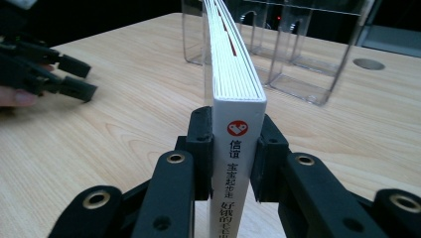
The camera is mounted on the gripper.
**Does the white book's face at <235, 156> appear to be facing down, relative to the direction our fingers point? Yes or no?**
yes

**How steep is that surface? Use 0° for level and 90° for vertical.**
83°

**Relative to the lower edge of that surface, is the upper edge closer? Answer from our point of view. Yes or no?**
yes

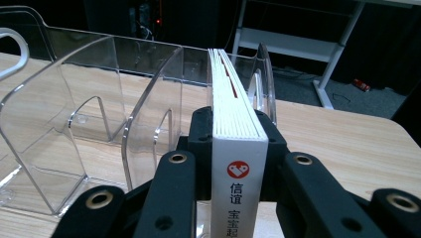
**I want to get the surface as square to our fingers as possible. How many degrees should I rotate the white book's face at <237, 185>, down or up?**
turn it 4° up

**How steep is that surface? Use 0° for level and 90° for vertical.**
73°

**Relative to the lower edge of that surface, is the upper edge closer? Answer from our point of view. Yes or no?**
yes

